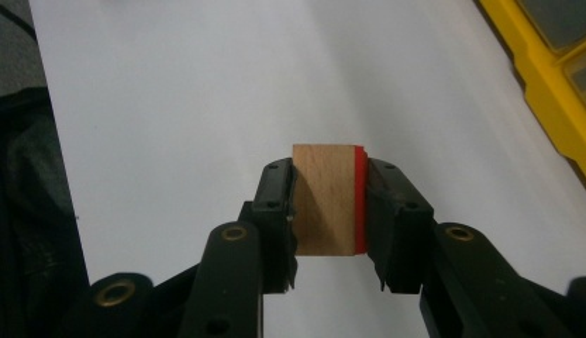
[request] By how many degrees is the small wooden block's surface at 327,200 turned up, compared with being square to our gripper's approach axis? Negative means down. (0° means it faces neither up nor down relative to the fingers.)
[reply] 19
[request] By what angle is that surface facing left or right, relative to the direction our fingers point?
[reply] 7 deg left
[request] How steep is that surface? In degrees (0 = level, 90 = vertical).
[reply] 14 deg
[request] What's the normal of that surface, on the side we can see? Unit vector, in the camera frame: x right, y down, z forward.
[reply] (-0.12, -0.02, -0.99)
